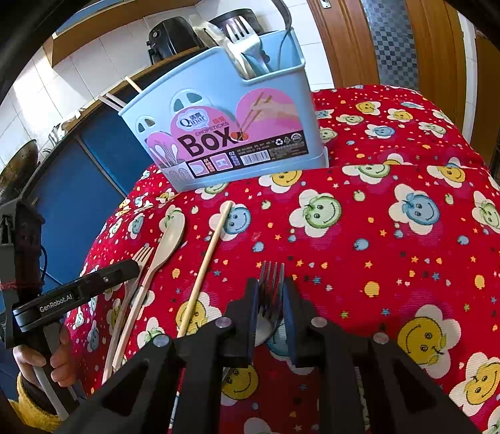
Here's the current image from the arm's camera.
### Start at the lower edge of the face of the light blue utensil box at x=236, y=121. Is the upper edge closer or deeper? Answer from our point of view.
Closer

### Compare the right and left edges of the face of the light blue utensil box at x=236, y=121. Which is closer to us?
Right

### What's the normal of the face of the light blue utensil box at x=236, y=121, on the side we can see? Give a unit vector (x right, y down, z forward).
(-0.15, 0.76, -0.63)

